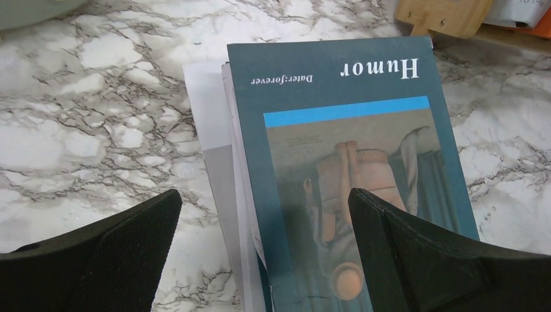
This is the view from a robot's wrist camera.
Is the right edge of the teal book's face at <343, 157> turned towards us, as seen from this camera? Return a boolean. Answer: False
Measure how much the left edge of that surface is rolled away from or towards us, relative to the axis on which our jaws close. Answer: 13° towards.
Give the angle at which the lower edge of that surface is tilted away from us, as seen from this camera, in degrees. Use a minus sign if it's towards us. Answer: -11
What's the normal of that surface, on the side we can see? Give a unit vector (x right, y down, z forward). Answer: (0.22, -0.18, -0.96)
